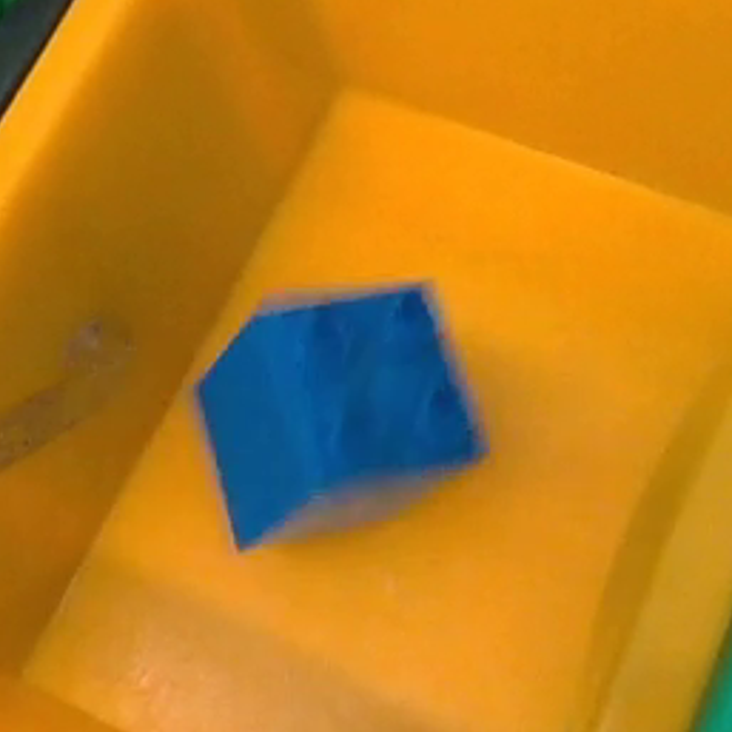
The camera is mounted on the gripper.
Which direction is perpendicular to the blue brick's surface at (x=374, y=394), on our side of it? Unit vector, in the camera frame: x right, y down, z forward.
[0.43, -0.29, -0.85]
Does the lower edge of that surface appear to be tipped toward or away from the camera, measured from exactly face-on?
Toward the camera.
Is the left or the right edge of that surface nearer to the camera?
The left edge.
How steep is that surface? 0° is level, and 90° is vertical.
36°.
